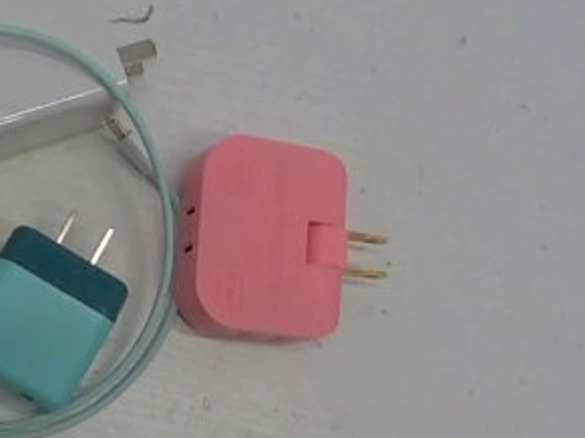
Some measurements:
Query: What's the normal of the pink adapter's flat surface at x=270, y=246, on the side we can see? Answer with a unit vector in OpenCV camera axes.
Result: (0.52, -0.23, -0.82)
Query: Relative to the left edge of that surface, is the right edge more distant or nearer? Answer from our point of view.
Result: more distant
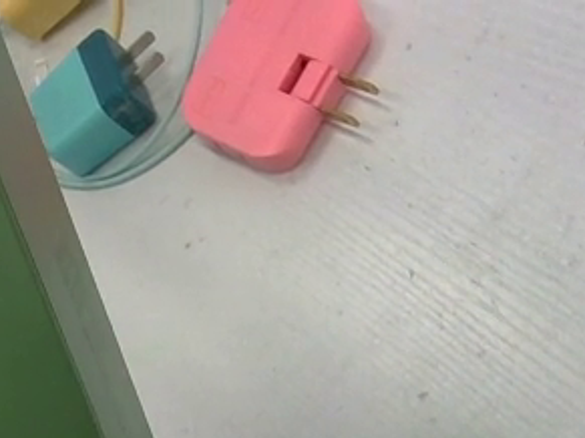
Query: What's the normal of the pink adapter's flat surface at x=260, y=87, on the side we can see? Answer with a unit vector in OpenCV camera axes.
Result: (-0.35, -0.31, -0.88)
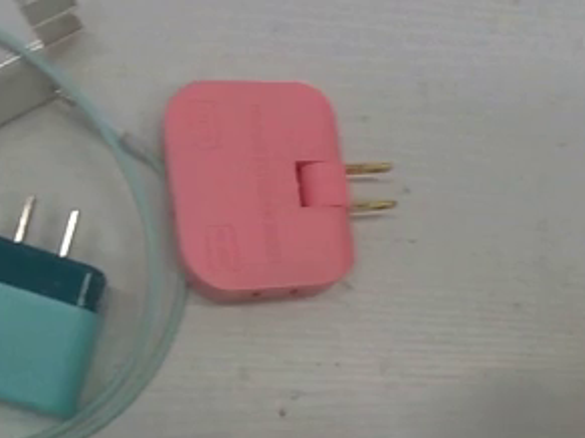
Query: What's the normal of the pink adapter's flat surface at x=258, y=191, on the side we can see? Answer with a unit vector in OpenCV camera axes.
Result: (0.20, -0.28, -0.94)
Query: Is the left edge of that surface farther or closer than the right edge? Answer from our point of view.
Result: closer
